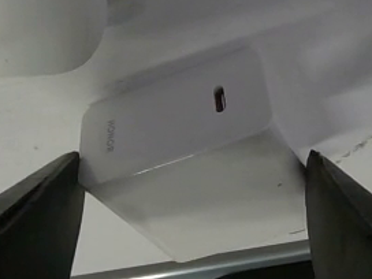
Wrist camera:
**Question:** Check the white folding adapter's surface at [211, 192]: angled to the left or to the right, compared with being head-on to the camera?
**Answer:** right

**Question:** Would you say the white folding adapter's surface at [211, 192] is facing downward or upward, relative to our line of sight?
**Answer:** down

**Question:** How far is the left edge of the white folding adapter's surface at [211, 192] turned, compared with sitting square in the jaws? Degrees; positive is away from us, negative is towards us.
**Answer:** -7

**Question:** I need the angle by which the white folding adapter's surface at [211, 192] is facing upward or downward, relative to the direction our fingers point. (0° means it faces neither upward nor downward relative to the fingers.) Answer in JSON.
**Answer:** {"direction": "none", "degrees": 0}

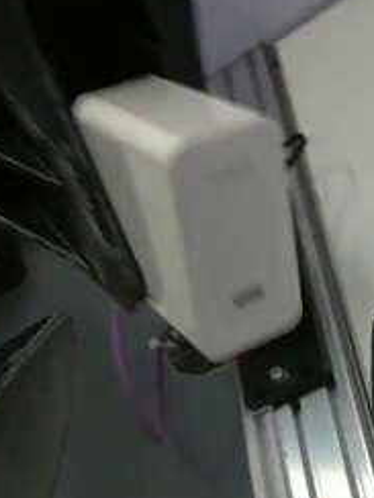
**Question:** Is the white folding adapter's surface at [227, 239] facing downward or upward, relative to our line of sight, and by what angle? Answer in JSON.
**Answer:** {"direction": "down", "degrees": 24}

